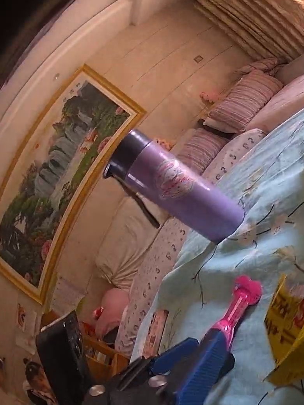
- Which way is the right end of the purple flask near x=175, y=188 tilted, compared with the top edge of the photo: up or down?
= down
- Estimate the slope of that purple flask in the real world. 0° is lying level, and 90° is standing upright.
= 87 degrees
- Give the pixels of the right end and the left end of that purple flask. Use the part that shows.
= x=235, y=231 and x=118, y=145
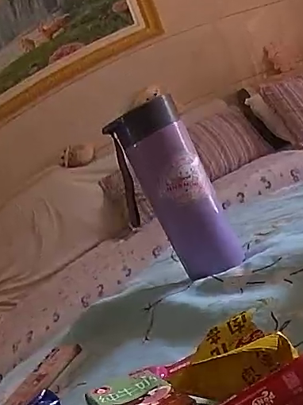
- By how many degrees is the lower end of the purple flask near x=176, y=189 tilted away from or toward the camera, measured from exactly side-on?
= away by 4 degrees
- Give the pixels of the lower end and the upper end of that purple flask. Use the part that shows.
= x=221, y=275 and x=135, y=104
